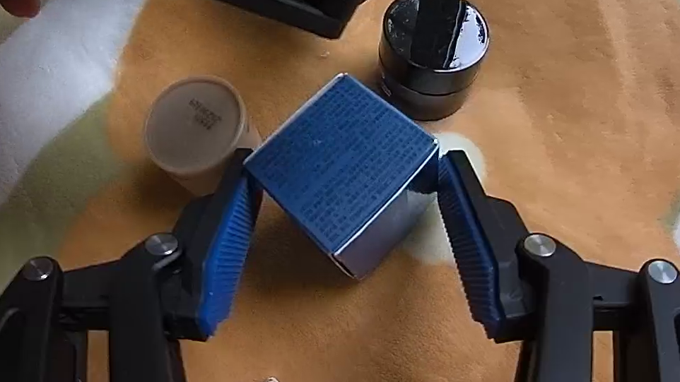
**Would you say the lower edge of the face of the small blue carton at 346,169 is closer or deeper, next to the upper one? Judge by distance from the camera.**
closer

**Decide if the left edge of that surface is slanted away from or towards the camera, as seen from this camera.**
away from the camera

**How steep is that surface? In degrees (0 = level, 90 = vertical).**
14 deg

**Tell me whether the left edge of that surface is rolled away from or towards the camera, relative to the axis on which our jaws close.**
away from the camera

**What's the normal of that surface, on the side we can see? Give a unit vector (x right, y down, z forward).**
[-0.17, -0.34, -0.93]

